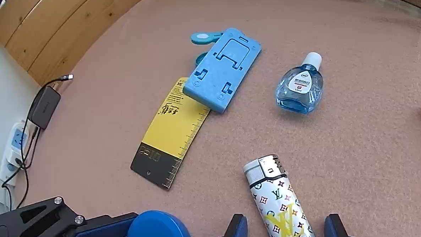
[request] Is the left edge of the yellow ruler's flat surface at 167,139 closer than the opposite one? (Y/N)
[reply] N
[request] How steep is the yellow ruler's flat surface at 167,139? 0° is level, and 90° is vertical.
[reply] 1 degree
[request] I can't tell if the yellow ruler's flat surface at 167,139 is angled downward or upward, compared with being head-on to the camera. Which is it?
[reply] Up
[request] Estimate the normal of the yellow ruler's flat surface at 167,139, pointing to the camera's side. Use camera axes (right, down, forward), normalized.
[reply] x=-0.37, y=-0.51, z=-0.77
